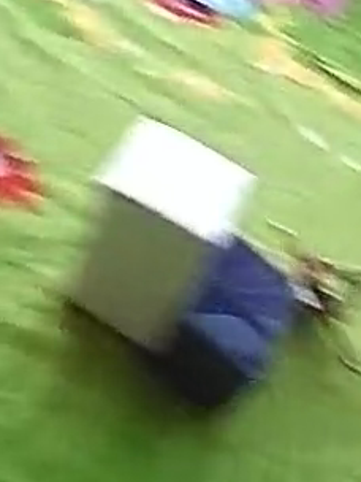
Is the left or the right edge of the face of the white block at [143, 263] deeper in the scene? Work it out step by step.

Normal (right, down, forward): [-0.33, 0.49, -0.81]
Result: The left edge.

